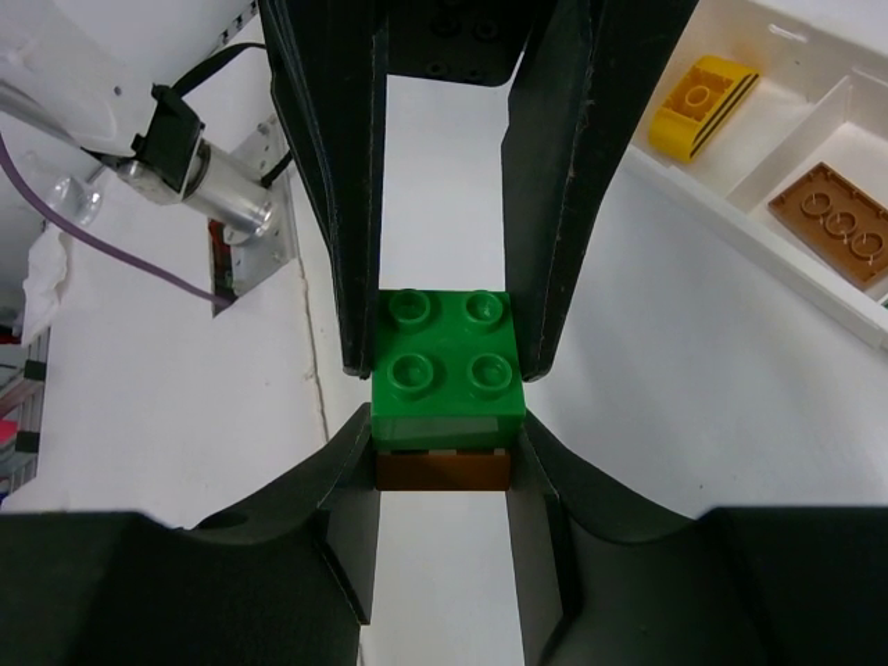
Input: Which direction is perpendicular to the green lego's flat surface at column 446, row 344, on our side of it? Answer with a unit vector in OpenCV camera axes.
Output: (0.06, -0.51, -0.86)
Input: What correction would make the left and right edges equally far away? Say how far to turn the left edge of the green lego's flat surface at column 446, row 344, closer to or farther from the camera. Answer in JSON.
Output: {"turn": "farther", "degrees": 4}
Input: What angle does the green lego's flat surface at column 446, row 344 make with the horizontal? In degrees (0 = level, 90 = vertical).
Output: 39 deg
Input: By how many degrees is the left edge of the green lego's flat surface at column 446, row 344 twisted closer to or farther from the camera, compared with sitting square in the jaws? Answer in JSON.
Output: {"direction": "closer", "degrees": 4}
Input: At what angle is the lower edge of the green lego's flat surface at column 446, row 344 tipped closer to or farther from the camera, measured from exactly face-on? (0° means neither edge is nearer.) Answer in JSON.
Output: {"direction": "closer", "degrees": 30}
